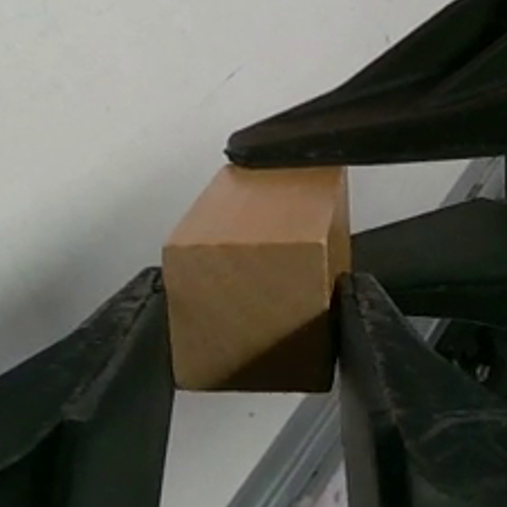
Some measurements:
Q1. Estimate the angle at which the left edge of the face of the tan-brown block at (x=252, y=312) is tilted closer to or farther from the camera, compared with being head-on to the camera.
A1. 5 degrees farther from the camera

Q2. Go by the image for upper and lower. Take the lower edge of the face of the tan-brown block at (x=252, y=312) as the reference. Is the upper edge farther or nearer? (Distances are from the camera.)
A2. nearer

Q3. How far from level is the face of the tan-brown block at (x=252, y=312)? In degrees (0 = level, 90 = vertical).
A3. 50 degrees

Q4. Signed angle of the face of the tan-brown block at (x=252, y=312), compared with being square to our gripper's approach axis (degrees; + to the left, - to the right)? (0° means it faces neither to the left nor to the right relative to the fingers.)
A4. 2

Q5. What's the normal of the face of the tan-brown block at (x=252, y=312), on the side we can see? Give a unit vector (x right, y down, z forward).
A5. (-0.08, 0.34, -0.94)

